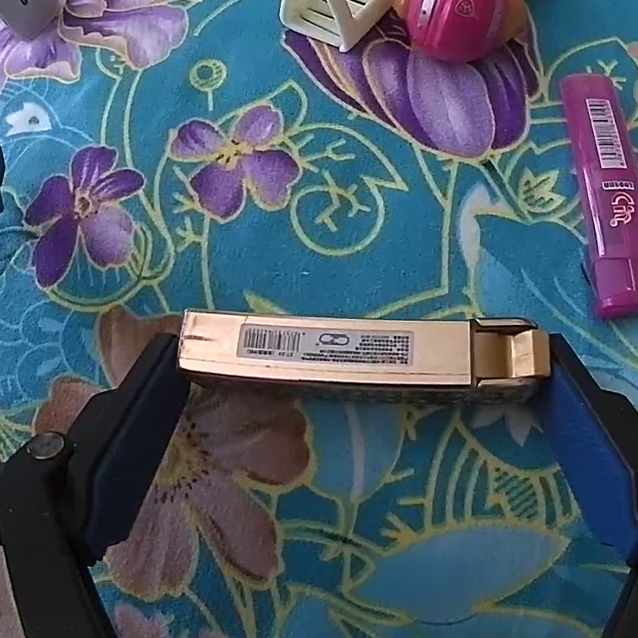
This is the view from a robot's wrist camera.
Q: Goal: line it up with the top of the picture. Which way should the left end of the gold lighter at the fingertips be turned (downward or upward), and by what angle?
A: turn it 3° down
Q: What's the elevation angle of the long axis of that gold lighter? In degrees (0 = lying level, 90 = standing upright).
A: 1°
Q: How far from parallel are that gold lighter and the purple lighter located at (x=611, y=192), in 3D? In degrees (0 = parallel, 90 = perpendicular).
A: 89°
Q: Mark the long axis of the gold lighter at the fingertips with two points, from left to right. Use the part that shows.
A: (x=178, y=341) and (x=549, y=364)
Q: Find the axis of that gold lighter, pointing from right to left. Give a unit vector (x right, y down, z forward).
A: [-0.99, -0.07, 0.13]
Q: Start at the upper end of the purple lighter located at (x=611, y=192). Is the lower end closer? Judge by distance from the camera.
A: yep
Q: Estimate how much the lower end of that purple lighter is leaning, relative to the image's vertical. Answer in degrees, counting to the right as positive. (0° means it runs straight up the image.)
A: 12
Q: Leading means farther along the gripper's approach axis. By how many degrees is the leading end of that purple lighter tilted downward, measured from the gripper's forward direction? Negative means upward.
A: -46
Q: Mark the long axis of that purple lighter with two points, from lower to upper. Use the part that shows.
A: (x=631, y=315) and (x=581, y=72)
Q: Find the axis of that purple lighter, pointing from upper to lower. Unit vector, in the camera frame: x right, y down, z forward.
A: [-0.08, 0.96, -0.28]
